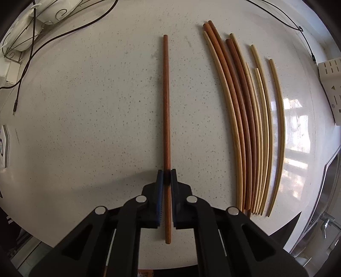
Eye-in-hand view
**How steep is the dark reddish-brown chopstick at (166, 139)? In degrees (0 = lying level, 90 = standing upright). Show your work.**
Ends: upper (165, 34); lower (168, 244)
Axis, lower to upper (right, down, forward): (-0.01, -1.00, -0.06)
Up: (0.04, 0.07, -1.00)
Result: 1°

